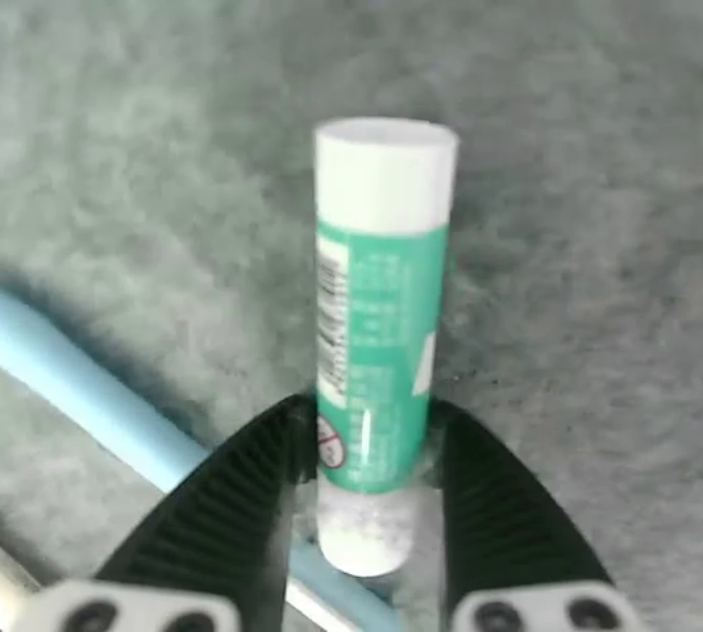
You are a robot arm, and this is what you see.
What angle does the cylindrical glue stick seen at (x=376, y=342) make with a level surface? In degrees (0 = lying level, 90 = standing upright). 1°
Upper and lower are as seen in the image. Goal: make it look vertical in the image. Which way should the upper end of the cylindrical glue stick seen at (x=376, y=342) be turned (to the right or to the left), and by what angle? turn it 3° to the left
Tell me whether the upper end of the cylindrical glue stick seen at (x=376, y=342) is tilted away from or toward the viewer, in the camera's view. toward the viewer
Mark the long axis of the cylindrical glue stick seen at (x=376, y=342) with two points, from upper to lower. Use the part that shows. (x=386, y=118) and (x=365, y=576)
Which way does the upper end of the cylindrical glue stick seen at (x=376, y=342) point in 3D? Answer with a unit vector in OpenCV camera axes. x=0.02, y=-0.86, z=-0.51
